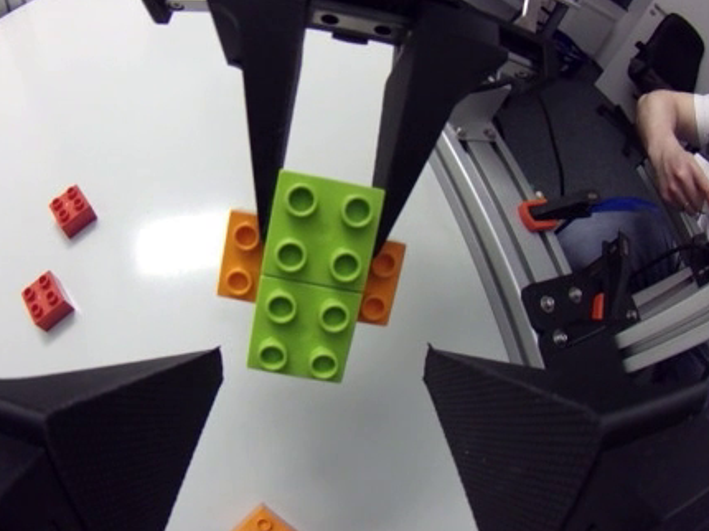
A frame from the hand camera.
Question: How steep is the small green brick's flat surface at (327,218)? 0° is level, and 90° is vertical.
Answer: 35 deg

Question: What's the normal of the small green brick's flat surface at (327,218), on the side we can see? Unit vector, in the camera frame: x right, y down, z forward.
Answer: x=0.11, y=0.13, z=-0.99

